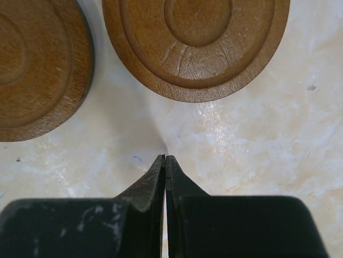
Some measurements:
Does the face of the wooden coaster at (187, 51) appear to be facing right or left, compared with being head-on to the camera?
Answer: right
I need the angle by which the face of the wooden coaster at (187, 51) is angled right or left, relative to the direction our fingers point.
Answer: right by 7°
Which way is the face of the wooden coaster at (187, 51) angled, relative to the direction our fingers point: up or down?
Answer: up
